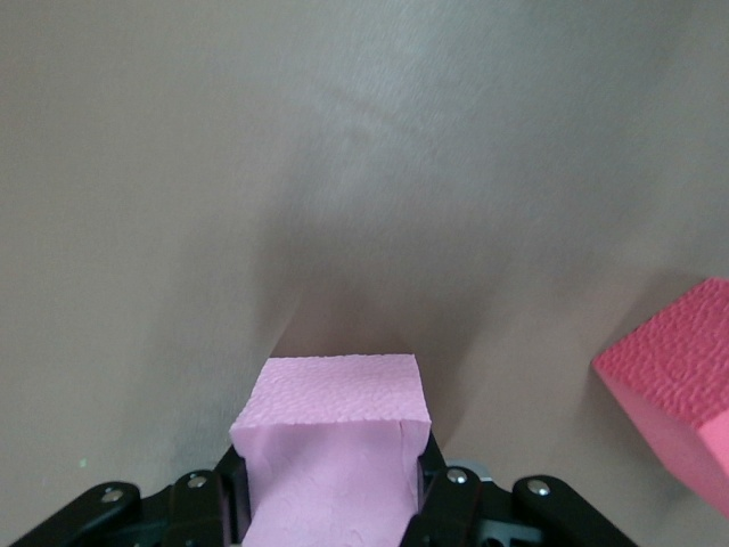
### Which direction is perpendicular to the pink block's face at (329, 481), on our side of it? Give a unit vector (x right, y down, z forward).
x=0.00, y=0.11, z=-0.99

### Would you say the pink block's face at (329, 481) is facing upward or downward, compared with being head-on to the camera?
downward

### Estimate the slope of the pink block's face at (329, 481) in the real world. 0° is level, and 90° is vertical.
2°

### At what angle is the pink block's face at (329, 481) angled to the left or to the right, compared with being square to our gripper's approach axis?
0°

